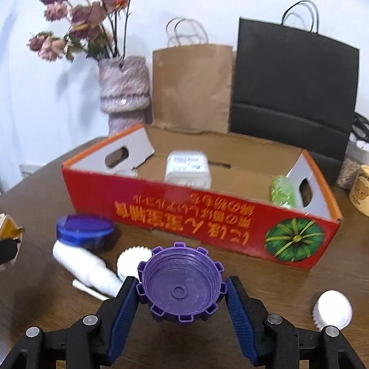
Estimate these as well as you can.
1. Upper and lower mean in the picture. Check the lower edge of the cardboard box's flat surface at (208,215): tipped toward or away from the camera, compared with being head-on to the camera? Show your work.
Normal (right, down, forward): (-0.33, 0.49, -0.81)
Result: away
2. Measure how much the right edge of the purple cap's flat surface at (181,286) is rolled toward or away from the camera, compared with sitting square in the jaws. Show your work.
Normal (right, down, forward): (-0.01, -0.78, -0.63)
Line between the fingertips: (1.00, 0.00, 0.01)
Result: 1° toward
